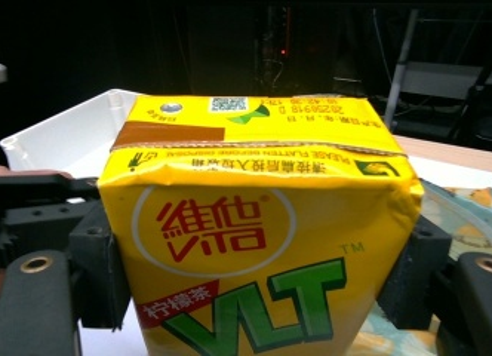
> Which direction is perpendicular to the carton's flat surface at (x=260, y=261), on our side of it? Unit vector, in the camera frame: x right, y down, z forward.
x=0.05, y=0.53, z=-0.85
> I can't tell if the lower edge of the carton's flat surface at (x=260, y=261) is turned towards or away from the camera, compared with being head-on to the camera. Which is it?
away
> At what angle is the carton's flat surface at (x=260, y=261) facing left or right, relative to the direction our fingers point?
2 degrees left
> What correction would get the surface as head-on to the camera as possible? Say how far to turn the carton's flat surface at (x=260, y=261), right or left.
turn it 6 degrees left
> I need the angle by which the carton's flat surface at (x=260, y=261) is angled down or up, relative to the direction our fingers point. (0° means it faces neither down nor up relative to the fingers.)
14 degrees down
